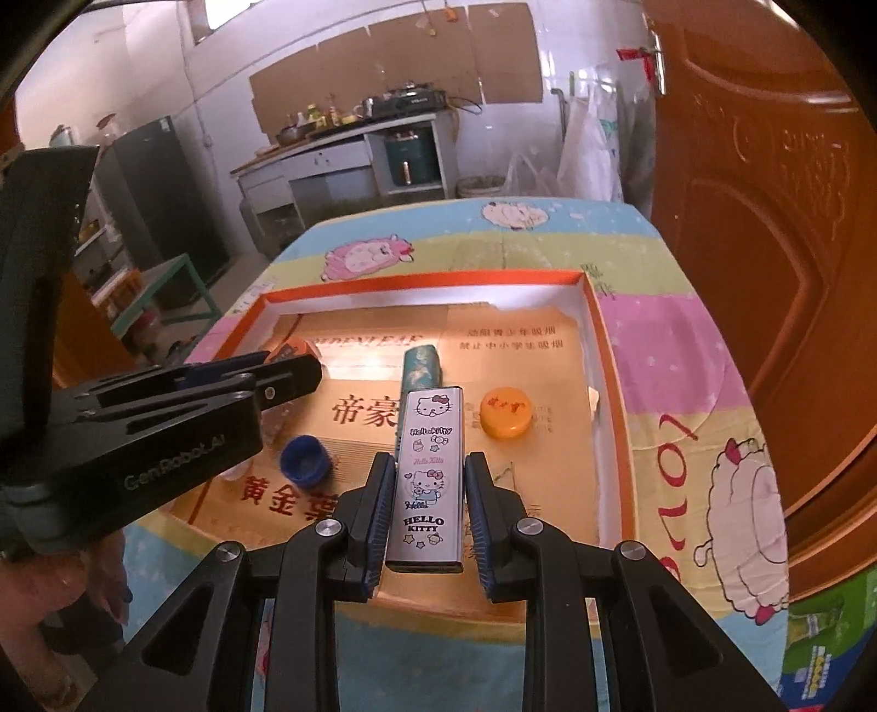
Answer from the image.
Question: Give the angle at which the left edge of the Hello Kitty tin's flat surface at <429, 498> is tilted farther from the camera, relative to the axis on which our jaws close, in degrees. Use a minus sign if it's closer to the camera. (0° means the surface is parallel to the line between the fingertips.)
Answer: 7

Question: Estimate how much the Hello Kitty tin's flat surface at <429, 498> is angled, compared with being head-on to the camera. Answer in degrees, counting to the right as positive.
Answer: -8

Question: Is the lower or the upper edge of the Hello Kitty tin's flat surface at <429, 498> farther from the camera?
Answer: the upper edge

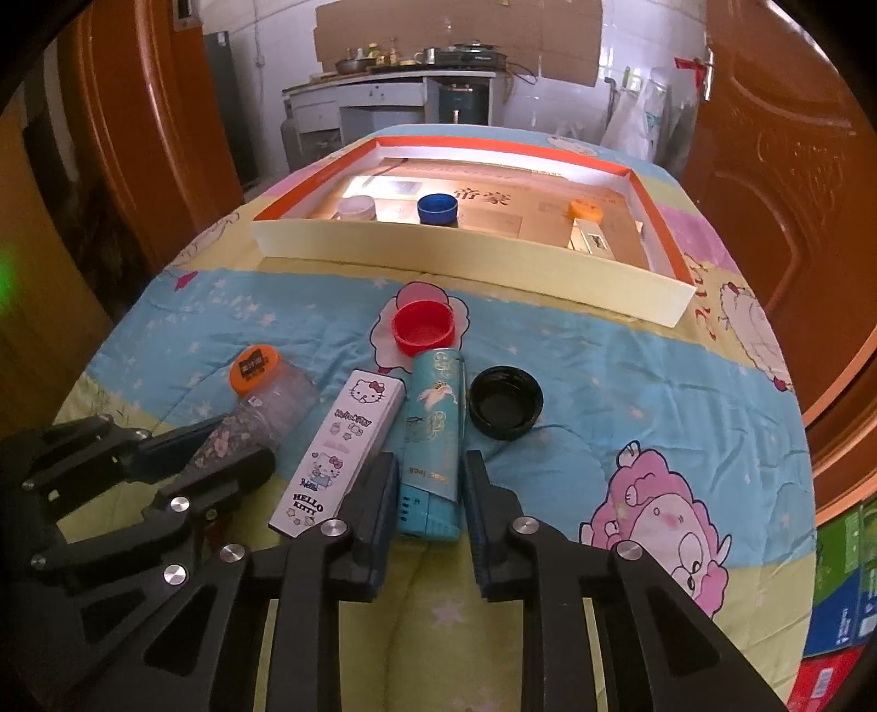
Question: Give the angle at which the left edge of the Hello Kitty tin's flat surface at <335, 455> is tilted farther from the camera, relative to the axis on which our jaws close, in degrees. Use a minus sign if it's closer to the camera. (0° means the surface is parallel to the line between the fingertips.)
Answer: 4

